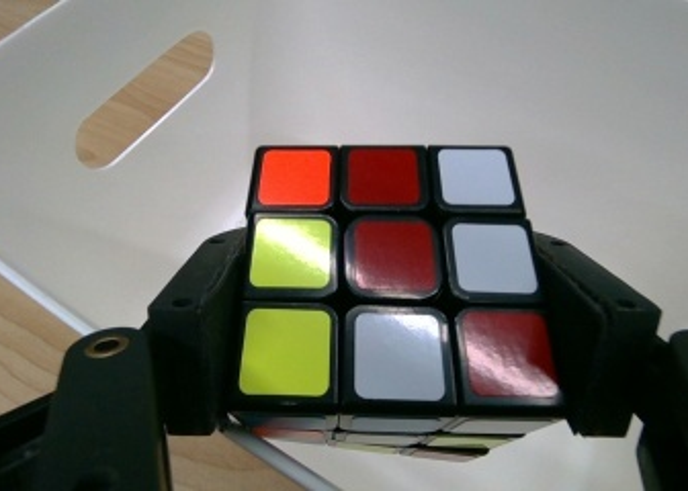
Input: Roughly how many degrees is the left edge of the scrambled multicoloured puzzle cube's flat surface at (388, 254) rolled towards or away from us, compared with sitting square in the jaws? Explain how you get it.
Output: Normal (right, down, forward): x=-0.01, y=-0.49, z=-0.87
Line between the fingertips: x=1.00, y=0.01, z=0.00
Result: Away from us by 1°.
